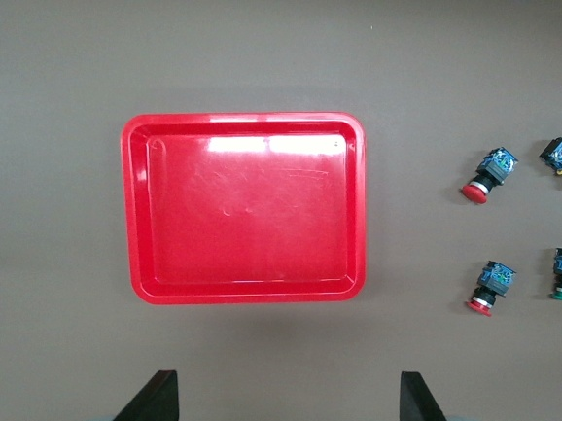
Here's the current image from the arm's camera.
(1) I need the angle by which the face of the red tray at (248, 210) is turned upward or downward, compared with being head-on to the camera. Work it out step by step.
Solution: Normal (right, down, forward): [-0.05, 0.05, -1.00]
Result: down by 3 deg
